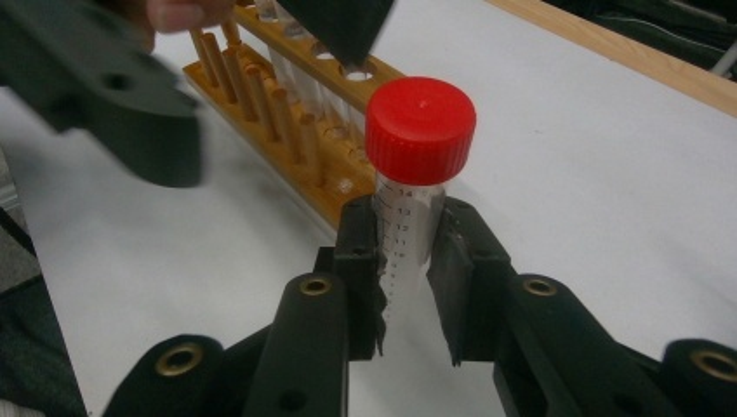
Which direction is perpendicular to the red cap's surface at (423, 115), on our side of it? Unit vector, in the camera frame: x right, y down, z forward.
(0.02, -0.59, -0.81)
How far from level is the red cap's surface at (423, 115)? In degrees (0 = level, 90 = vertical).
1 degree
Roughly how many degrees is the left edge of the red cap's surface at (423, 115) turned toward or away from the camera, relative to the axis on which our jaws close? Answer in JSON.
{"direction": "none", "degrees": 0}
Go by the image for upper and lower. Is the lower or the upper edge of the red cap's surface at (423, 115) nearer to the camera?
The lower edge
